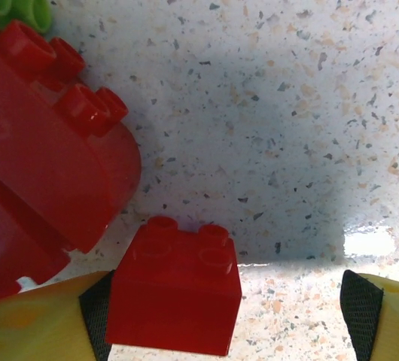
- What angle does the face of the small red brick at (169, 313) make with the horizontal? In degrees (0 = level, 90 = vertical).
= 1°
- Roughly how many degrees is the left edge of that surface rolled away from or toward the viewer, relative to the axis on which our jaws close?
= 3° toward
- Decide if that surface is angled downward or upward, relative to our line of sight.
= down
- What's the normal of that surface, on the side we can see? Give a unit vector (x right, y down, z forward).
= [-0.05, 0.25, -0.97]
